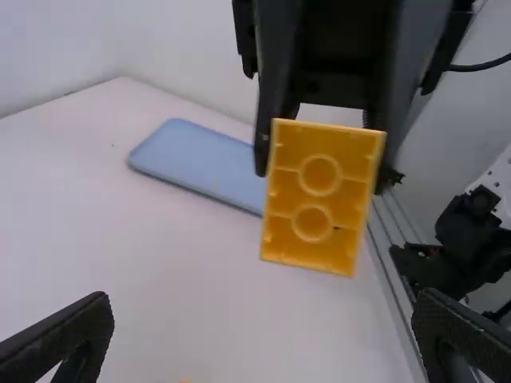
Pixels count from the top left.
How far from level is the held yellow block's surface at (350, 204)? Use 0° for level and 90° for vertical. 84°
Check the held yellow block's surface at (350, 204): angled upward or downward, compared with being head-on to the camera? down
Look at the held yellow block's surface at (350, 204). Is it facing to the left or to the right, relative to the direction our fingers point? left
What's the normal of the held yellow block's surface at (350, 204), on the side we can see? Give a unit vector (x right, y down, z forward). x=-0.20, y=0.34, z=-0.92
